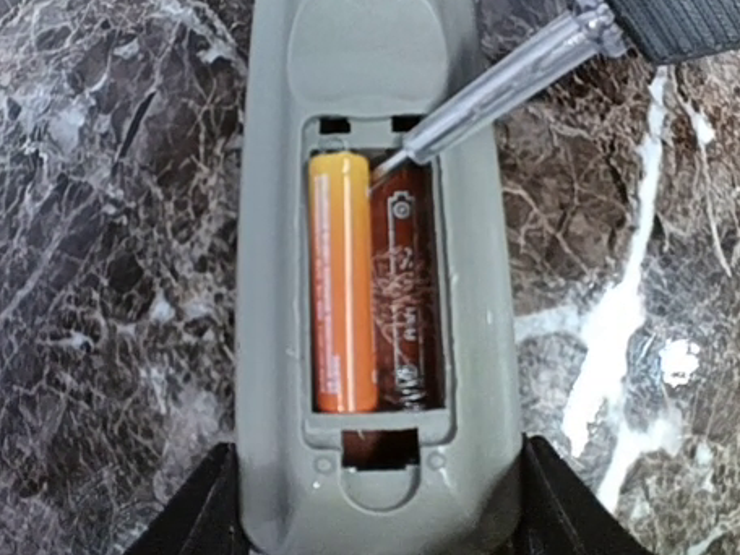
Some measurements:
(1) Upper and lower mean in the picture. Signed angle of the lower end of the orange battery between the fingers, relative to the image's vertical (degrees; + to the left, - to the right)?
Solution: -2
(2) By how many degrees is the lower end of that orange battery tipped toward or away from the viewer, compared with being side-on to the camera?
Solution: 6° toward the viewer.
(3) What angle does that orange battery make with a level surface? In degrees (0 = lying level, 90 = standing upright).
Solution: 3°.
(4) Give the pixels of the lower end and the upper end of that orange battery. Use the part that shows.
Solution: (347,412) and (337,153)
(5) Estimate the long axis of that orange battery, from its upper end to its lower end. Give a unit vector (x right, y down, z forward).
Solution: (0.05, 0.99, -0.11)
